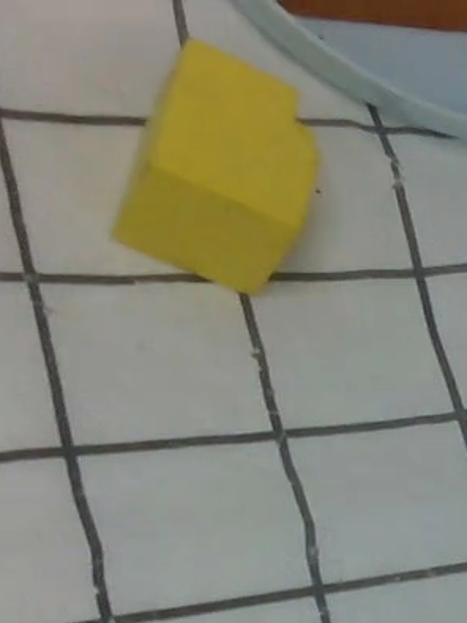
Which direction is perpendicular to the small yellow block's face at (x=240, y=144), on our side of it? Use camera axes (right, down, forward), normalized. x=0.29, y=-0.42, z=-0.86
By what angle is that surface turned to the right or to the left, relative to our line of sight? 20° right
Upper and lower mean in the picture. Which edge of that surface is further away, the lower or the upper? upper
